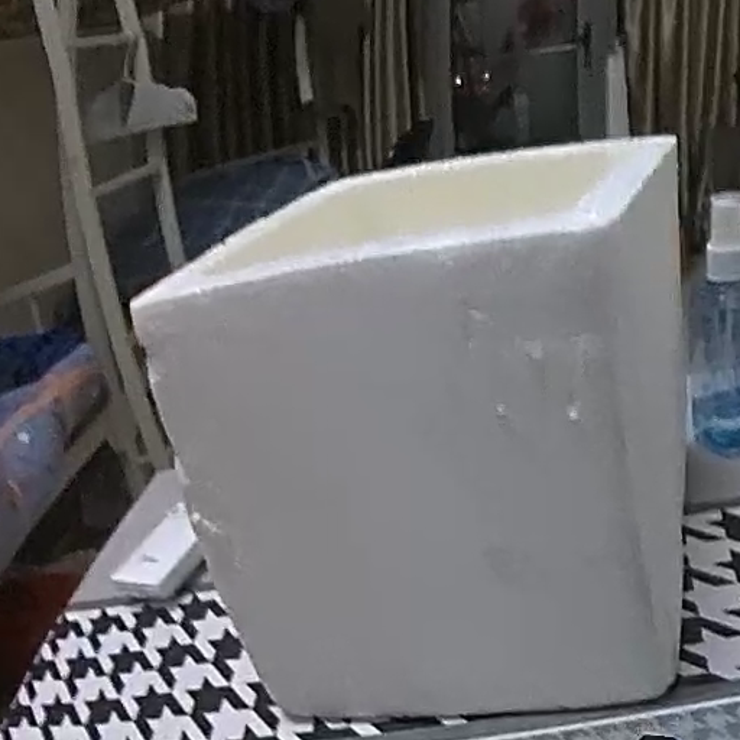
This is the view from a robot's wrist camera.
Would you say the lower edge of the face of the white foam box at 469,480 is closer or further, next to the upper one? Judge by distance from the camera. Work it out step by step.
Normal (right, down, forward): x=-0.38, y=0.38, z=-0.85
Result: Further.
